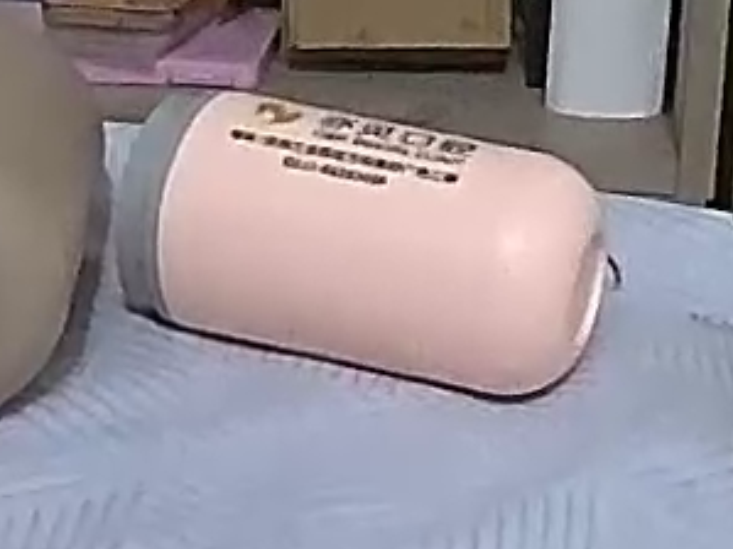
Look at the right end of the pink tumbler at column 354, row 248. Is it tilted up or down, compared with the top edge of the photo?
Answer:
Down.
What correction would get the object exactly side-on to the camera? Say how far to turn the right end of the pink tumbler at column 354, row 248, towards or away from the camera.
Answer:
Turn it 15° away from the camera.
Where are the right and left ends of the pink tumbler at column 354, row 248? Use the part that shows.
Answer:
column 605, row 312 and column 103, row 181
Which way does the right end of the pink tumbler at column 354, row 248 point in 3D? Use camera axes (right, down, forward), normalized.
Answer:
[0.94, 0.25, -0.25]
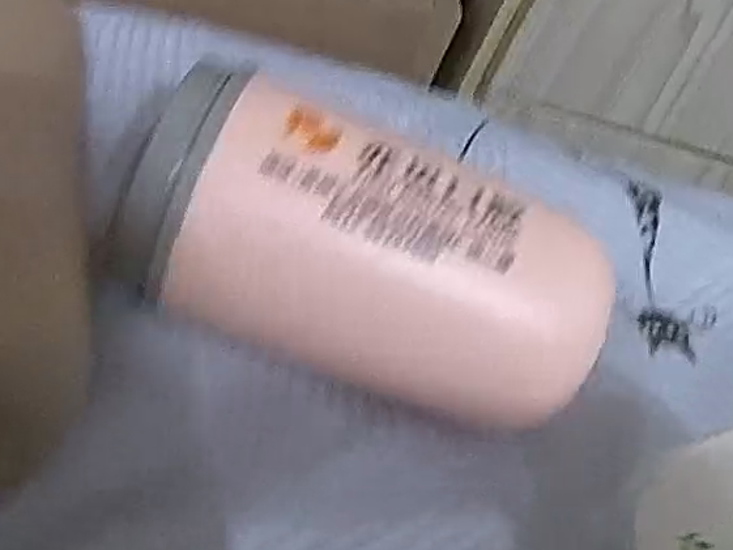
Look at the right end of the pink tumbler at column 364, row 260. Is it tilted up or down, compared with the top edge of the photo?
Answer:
Down.
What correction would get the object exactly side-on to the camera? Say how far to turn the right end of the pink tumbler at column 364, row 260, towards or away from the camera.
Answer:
Turn it 10° towards the camera.
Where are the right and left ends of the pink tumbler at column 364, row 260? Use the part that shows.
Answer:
column 596, row 359 and column 134, row 162
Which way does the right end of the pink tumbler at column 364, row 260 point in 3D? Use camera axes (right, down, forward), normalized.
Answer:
[0.91, 0.38, 0.16]
